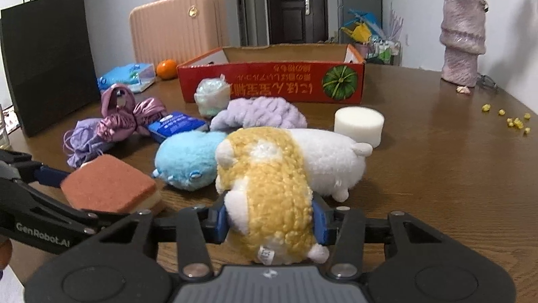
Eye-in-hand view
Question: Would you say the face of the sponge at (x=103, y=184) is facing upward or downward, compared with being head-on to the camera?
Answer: up

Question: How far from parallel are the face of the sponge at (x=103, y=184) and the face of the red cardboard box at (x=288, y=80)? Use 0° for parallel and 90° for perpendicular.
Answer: 88 degrees

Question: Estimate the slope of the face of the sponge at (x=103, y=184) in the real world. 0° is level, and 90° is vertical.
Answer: 3 degrees

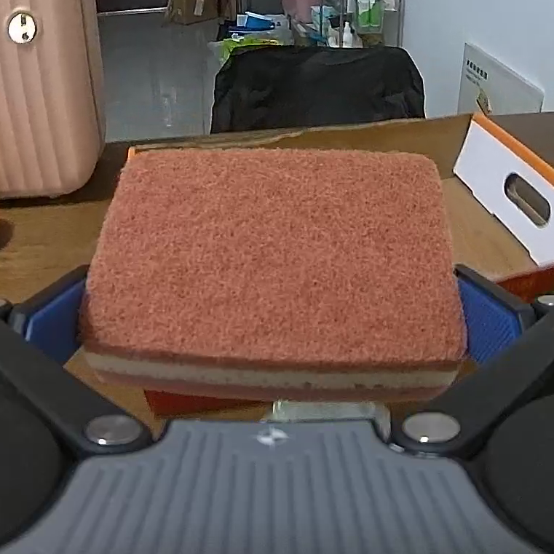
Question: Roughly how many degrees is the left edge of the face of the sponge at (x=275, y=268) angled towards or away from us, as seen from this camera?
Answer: away by 1 degree

